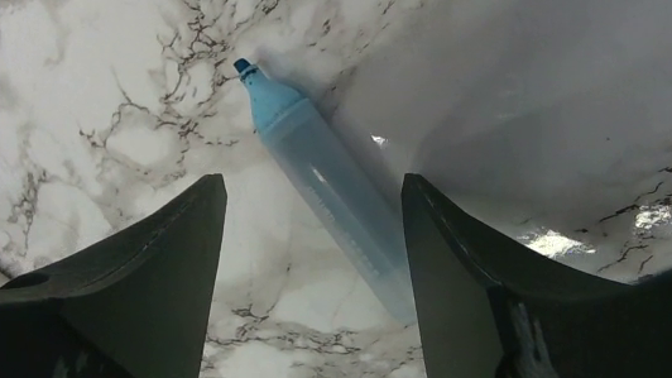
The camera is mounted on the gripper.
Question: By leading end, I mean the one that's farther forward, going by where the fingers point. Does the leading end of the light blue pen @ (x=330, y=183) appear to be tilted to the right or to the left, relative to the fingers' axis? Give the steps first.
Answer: Ends: upper (x=243, y=56); lower (x=422, y=316)
Axis, lower to upper (right, down, forward): (-0.56, -0.81, -0.18)
Fingers: (-0.01, -0.84, 0.54)
Result: To the left.

